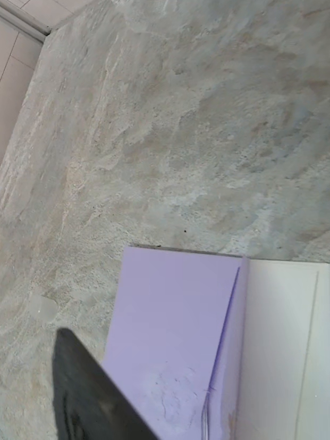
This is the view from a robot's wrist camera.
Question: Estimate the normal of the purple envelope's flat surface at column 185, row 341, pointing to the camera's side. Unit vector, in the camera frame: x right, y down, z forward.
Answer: [-0.58, -0.31, -0.75]

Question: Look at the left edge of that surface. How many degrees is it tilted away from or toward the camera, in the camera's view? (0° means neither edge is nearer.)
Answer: Away from the camera by 34°

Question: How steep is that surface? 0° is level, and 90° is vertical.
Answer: 2°

